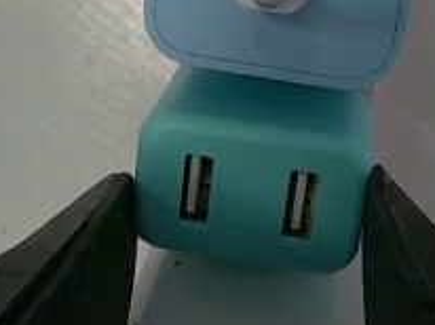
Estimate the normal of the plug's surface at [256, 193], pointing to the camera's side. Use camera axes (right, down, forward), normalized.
[-0.17, 0.35, -0.92]
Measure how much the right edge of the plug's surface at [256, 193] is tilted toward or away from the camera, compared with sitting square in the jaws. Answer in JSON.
{"direction": "toward", "degrees": 5}
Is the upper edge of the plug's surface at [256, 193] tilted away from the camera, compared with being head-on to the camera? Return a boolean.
false
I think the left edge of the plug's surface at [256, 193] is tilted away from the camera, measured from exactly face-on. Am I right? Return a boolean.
true
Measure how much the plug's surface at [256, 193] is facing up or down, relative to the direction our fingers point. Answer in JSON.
{"direction": "up", "degrees": 34}
